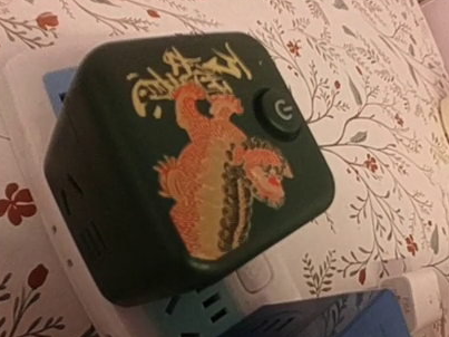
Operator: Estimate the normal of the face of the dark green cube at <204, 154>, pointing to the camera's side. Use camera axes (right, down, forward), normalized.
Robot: (0.53, -0.36, -0.77)
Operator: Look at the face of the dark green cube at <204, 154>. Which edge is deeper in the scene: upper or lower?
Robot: Upper
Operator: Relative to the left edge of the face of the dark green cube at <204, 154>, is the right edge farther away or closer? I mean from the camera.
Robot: Farther away
